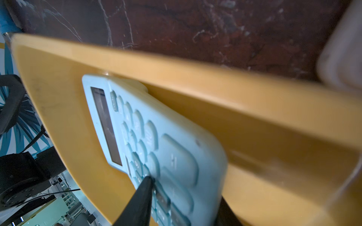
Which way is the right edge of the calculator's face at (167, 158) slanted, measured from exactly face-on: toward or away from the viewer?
toward
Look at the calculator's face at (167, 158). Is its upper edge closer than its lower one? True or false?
true
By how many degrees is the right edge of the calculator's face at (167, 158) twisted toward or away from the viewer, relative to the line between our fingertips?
toward by 43°
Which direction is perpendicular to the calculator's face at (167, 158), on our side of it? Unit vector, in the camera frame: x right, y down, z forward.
(-0.67, 0.17, -0.72)
